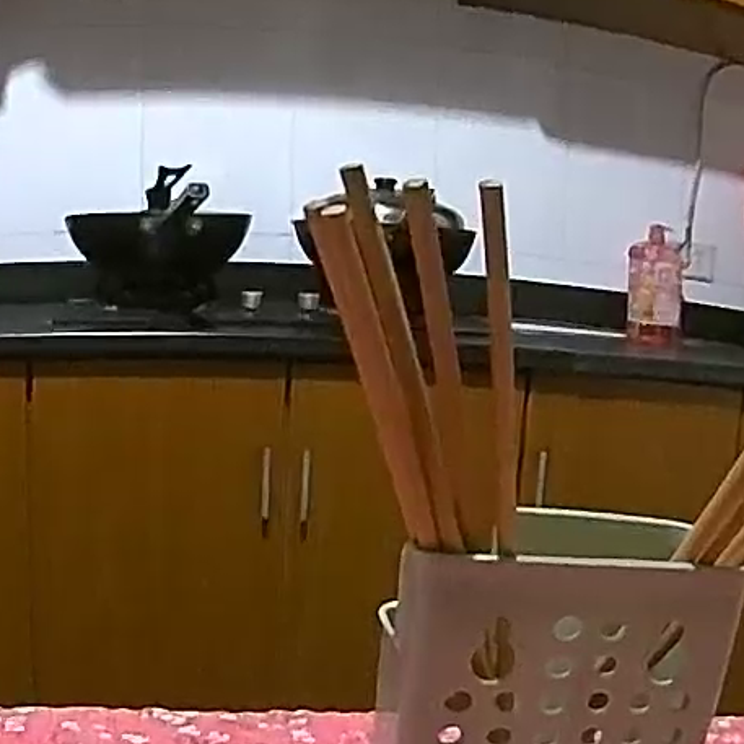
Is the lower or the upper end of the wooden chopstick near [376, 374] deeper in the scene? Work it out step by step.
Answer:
Ends: lower [427, 550]; upper [319, 200]
Axis, upper to lower (right, down, forward): x=0.26, y=0.86, z=0.43
Result: The lower end.
